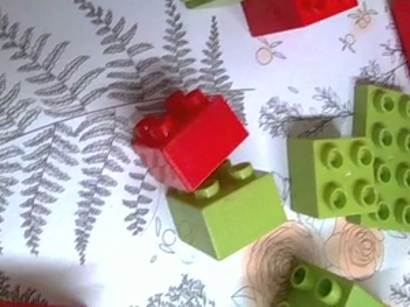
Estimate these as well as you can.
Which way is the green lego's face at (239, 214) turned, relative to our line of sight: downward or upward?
downward

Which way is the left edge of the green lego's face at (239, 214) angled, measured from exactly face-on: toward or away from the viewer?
toward the viewer

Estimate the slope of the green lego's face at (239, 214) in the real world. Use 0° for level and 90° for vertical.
0 degrees

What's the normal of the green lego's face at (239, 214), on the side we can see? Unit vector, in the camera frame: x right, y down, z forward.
(0.46, 0.08, -0.89)

